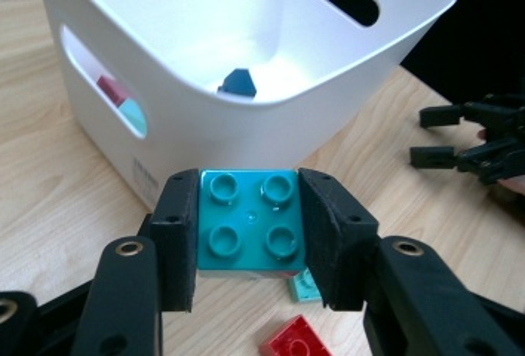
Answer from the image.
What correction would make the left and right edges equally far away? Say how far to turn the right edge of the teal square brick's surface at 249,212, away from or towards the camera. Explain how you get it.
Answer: Normal (right, down, forward): [0.12, -0.36, -0.93]
Result: turn it 5° towards the camera
